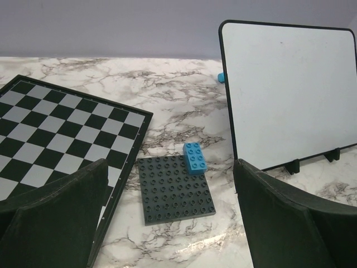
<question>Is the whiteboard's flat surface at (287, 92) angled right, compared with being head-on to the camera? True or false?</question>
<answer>True.</answer>
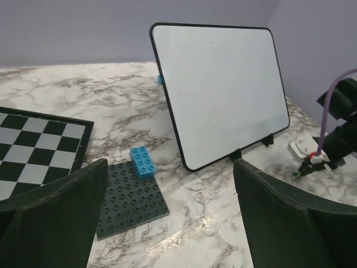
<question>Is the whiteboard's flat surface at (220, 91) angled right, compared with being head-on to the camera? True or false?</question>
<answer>True.</answer>
